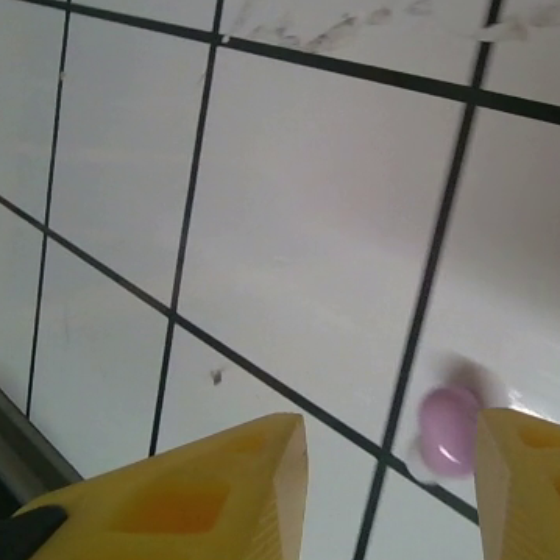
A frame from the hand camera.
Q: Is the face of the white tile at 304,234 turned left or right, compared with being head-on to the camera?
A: left
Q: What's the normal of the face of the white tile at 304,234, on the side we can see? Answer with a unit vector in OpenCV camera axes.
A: x=-0.71, y=0.12, z=-0.69
